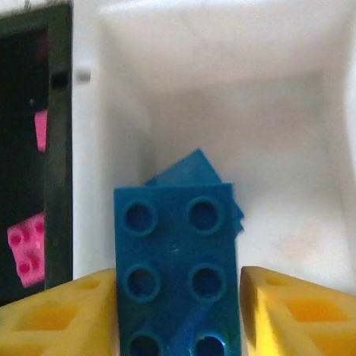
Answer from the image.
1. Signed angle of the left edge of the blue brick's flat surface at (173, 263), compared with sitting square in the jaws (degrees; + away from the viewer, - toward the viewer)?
2
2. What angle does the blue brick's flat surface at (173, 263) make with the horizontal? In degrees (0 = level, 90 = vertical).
9 deg
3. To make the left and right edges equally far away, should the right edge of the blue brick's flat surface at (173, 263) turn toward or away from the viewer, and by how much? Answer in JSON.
{"turn": "away", "degrees": 3}
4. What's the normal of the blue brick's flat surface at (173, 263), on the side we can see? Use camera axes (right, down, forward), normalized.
[-0.04, -0.07, -1.00]
